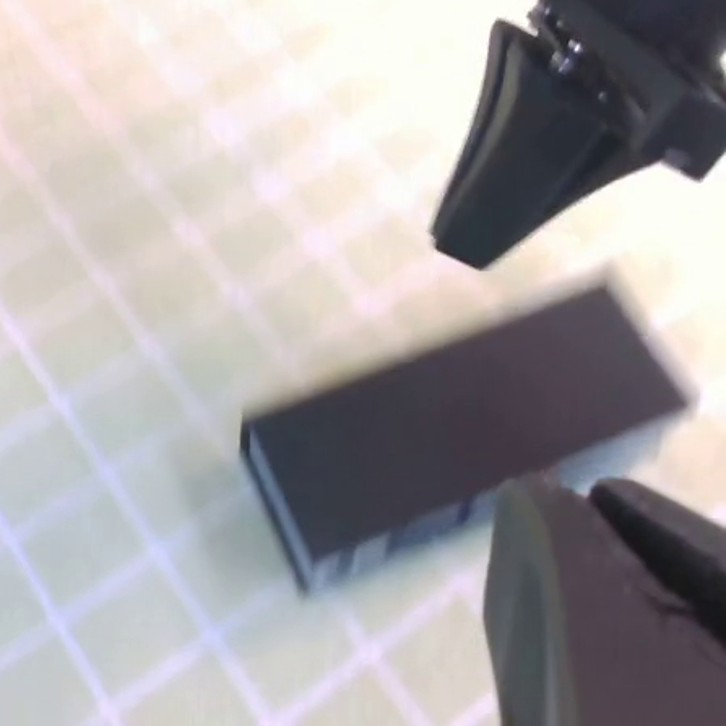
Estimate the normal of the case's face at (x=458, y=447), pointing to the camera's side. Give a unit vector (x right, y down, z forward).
(0.12, -0.36, -0.92)
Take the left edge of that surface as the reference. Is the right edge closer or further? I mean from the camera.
Further.
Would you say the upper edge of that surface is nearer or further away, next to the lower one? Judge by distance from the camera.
Further away.
